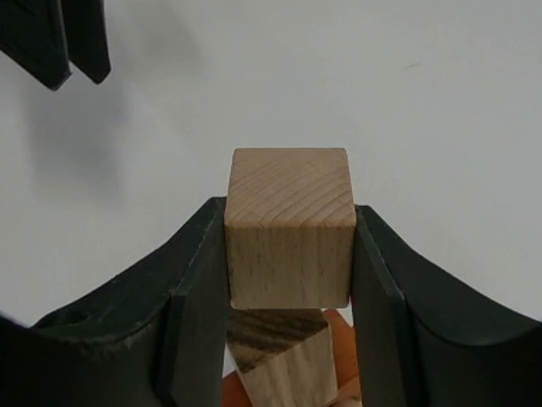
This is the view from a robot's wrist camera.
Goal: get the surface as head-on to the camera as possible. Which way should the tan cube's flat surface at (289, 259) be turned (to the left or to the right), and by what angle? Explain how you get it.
Normal (right, down, forward): x=-0.05, y=0.65, z=-0.76
Result: Turn it 2° right
